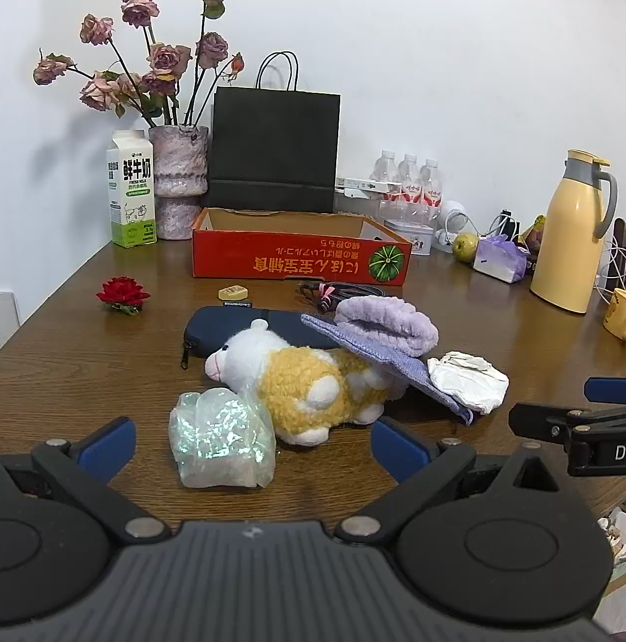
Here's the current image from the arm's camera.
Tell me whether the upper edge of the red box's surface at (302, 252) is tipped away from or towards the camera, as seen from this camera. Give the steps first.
Normal (right, down, forward): (0.18, 0.47, -0.86)
Result: towards the camera
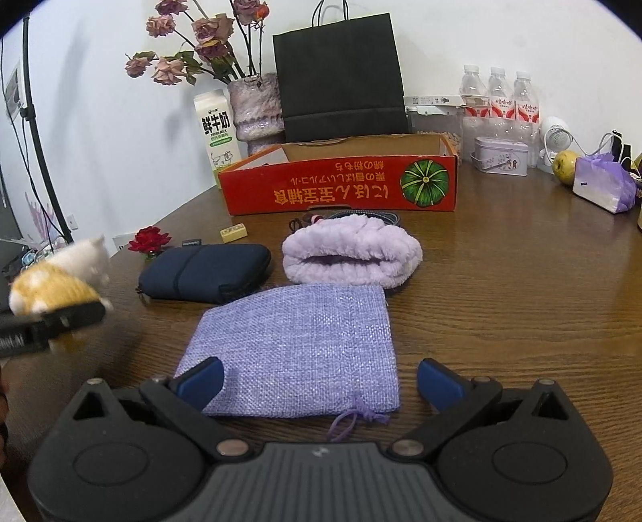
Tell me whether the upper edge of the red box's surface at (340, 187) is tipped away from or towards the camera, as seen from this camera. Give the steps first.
Normal (right, down, forward): (-0.29, 0.55, -0.78)
Result: towards the camera
